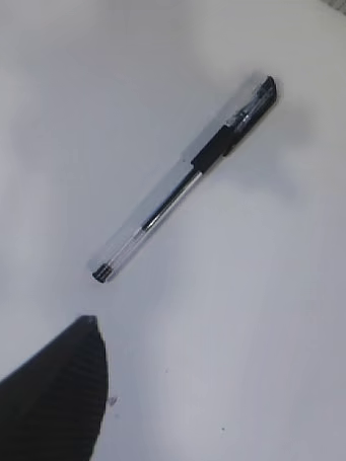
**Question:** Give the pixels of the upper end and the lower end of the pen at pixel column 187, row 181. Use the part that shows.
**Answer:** column 276, row 82 and column 97, row 280

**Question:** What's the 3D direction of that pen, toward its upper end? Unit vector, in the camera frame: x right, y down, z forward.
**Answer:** x=0.66, y=-0.74, z=-0.08

